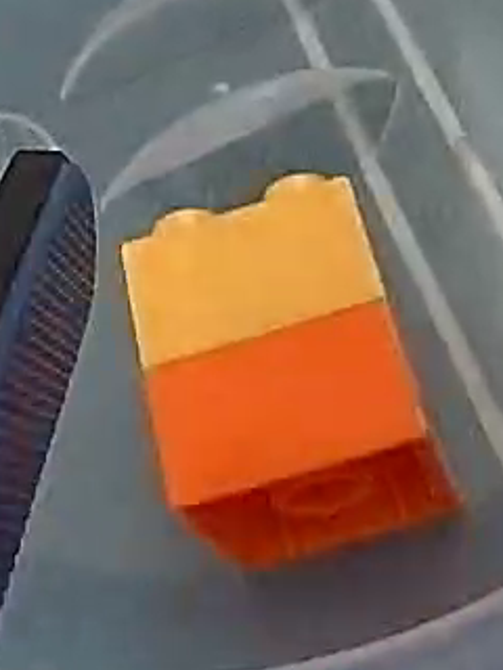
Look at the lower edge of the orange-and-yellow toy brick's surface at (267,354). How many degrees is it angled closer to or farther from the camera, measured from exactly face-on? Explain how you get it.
Normal (right, down, forward): (-0.25, -0.40, -0.88)
Result: Closer by 24 degrees.
